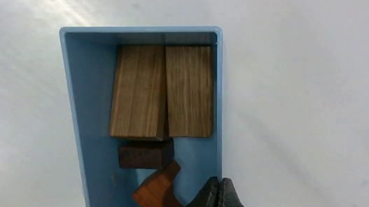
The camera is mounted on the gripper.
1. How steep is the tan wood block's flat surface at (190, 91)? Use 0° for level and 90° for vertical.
23°
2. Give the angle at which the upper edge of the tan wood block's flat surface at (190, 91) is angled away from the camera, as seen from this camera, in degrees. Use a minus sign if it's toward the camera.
-4
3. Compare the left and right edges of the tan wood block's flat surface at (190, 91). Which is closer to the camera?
Right
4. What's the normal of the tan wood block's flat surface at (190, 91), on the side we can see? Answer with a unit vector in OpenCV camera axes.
(-0.18, 0.10, -0.98)
